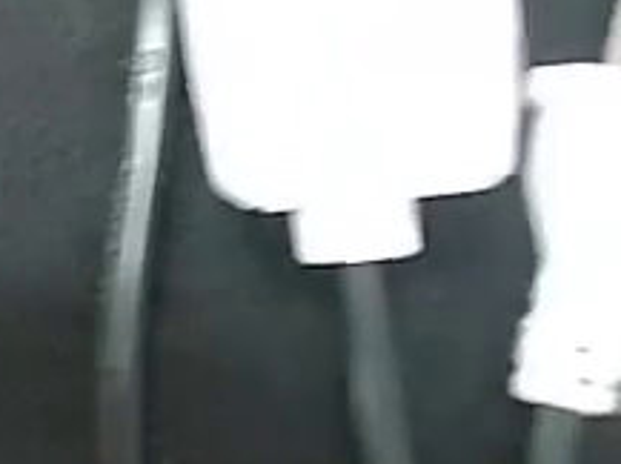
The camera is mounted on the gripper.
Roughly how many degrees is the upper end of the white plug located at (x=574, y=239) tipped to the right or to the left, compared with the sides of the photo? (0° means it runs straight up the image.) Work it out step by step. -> Ends: upper (x=572, y=66); lower (x=575, y=413)
Result: 0°
